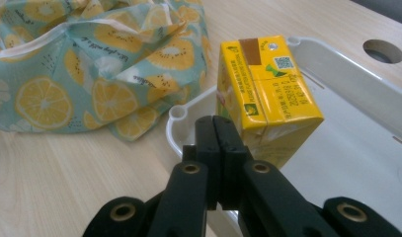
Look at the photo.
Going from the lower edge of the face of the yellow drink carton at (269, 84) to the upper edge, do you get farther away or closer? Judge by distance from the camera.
Farther away
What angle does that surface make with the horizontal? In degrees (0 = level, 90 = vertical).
4°
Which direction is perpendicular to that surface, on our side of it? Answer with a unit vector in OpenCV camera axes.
(-0.04, -0.51, -0.86)
